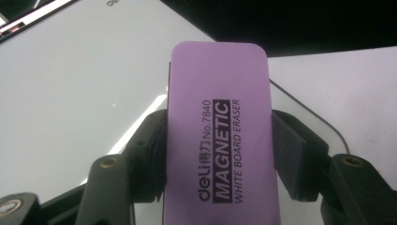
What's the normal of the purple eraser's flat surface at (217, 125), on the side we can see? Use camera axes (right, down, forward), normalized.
x=0.01, y=-0.17, z=-0.99
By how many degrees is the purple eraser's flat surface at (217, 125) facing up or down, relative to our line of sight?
Up by 6°
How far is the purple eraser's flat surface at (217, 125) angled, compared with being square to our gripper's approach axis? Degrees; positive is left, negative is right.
-1
